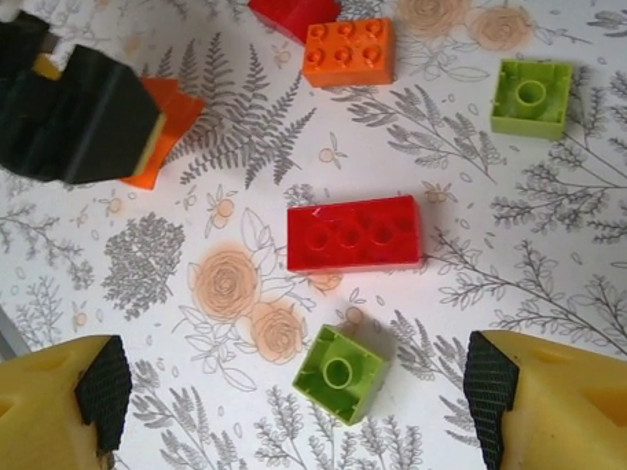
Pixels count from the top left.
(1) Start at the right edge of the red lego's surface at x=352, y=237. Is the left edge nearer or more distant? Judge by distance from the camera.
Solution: More distant
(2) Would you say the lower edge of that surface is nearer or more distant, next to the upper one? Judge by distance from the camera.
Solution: Nearer
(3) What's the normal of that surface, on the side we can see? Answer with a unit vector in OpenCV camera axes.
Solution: (-0.31, -0.22, -0.93)
